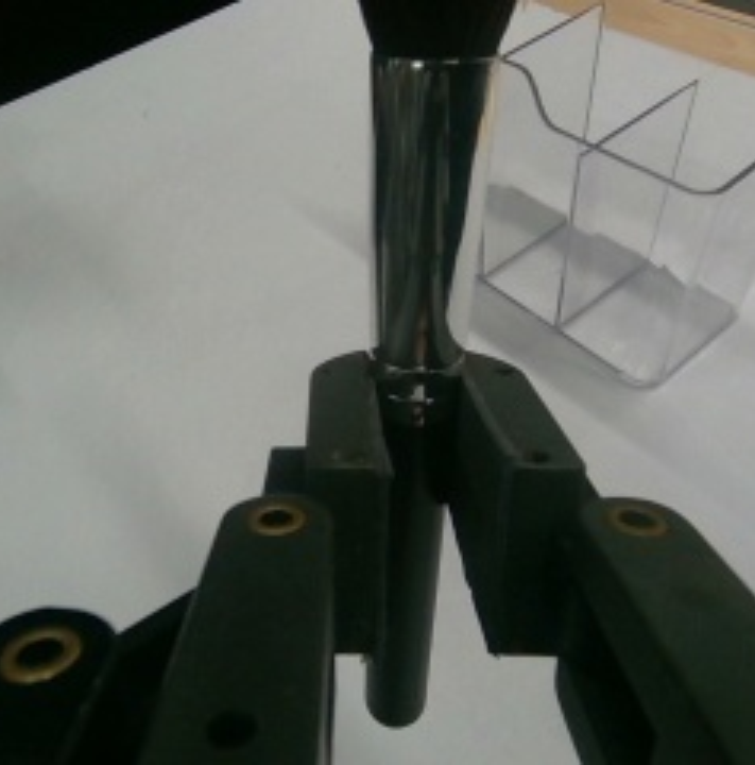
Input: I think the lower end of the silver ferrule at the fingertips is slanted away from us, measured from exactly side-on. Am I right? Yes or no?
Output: yes
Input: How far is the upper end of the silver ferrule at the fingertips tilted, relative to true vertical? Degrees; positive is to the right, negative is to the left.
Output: 7
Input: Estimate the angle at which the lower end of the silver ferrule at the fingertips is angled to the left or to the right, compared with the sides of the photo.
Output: left by 4 deg
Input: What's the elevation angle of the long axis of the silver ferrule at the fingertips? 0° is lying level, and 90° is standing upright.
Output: 71 deg
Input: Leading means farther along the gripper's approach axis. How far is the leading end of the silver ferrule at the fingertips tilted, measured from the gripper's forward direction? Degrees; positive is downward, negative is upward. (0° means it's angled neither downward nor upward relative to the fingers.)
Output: 74
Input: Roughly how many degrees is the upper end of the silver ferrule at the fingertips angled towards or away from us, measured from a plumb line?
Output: away by 18 deg
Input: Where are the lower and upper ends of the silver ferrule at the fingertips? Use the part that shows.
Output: (418, 406) and (441, 57)
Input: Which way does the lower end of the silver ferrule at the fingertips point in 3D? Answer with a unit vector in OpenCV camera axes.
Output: (-0.02, 0.83, 0.55)
